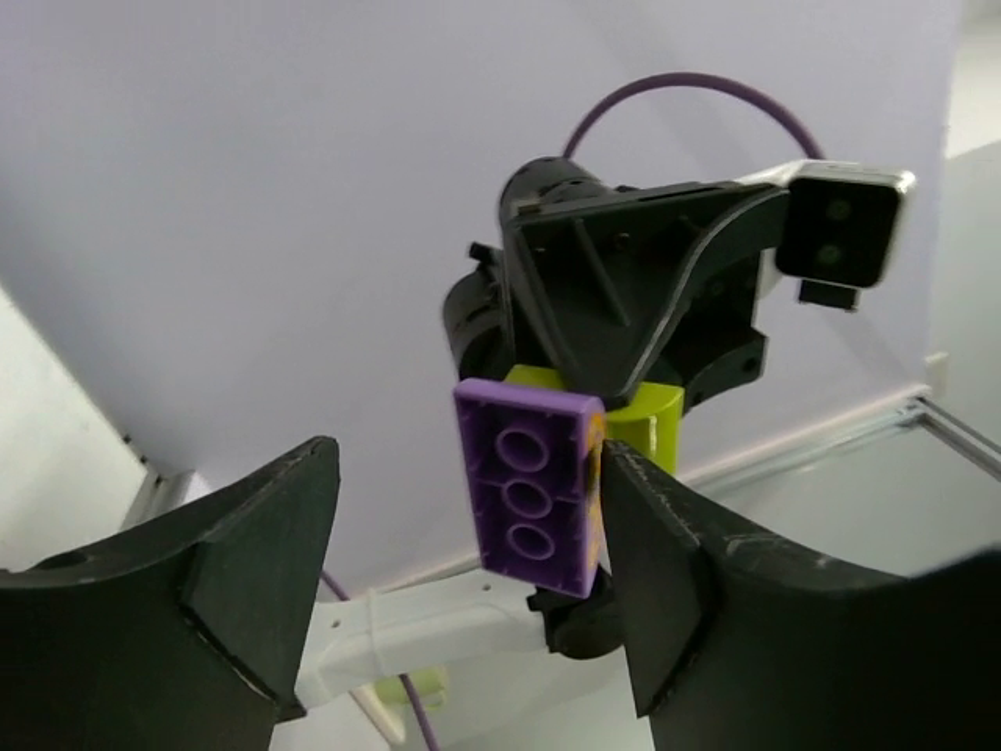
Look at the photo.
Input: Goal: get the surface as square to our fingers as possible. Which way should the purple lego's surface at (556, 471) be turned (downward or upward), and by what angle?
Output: Turn it 16 degrees down
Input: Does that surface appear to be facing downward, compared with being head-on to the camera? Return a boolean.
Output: True
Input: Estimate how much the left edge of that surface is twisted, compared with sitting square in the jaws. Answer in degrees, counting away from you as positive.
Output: 22
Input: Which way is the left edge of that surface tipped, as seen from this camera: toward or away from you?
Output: Away
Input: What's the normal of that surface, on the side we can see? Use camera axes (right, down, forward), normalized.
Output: [-0.37, 0.52, -0.77]
